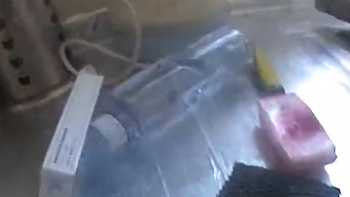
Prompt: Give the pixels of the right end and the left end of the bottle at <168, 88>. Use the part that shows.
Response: <246, 39> and <93, 142>

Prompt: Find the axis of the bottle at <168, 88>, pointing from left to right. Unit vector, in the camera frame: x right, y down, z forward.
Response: x=0.71, y=-0.52, z=0.48

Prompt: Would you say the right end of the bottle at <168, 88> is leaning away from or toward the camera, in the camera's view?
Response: Away from the camera.

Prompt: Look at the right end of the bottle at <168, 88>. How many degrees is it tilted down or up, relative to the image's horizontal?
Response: Up by 34°.

